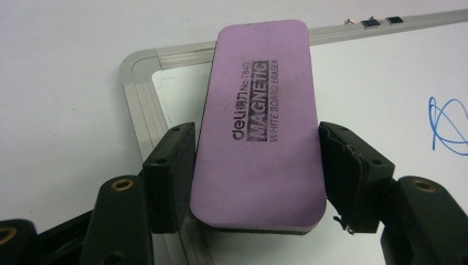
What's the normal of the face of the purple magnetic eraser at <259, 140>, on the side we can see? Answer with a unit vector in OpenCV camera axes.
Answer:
[-0.09, -0.49, -0.87]
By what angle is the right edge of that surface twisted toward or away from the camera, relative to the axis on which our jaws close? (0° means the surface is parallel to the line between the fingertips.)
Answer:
Toward the camera by 5 degrees
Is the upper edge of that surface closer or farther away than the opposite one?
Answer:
Farther away
